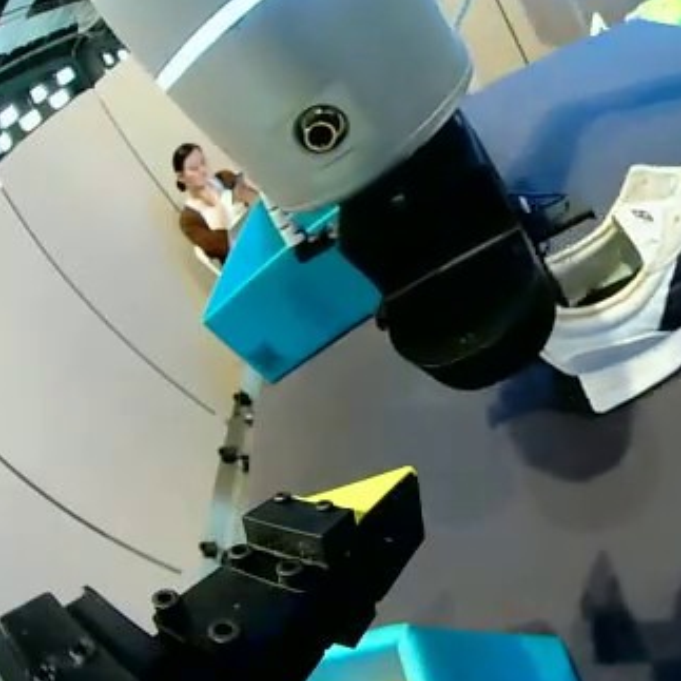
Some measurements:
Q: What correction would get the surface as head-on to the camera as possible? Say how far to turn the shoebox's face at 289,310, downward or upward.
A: Turn it 39 deg up
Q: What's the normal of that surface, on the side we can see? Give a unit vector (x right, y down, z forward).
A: (-0.01, 0.67, -0.74)
